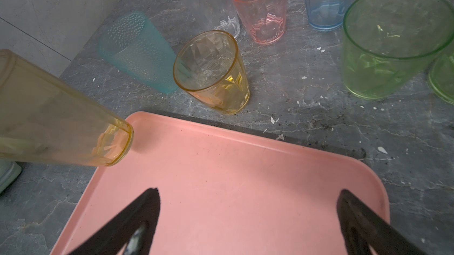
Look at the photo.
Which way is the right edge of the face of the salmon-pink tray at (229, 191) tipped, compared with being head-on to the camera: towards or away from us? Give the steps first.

Normal (right, down, forward): x=-0.38, y=-0.33, z=-0.86
Result: Towards us.

